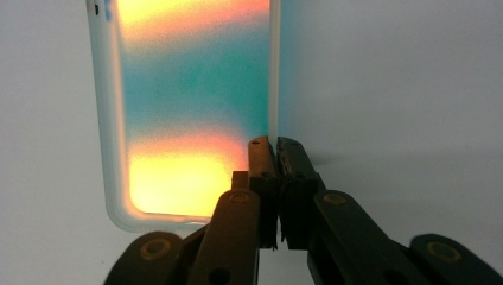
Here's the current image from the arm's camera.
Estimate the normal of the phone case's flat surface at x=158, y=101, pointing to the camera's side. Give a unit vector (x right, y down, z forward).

[-0.21, 0.17, -0.96]

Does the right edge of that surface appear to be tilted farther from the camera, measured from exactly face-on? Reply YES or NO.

NO

